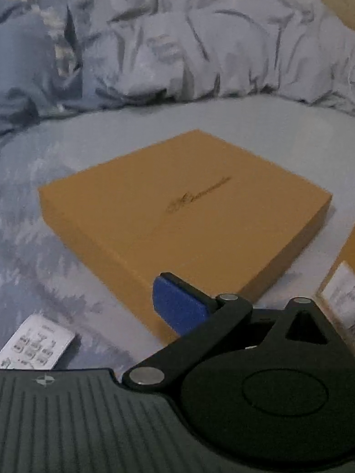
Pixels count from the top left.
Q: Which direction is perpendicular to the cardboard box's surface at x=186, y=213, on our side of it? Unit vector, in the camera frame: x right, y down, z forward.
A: [0.12, -0.76, -0.64]
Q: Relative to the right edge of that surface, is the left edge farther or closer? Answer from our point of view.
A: Closer.
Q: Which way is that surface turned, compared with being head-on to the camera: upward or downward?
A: Up.
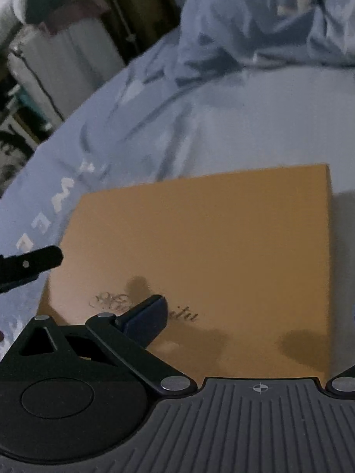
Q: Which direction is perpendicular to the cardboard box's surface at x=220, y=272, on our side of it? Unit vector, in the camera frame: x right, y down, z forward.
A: [-0.48, -0.47, -0.74]
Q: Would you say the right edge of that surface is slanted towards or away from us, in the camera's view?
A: Towards.
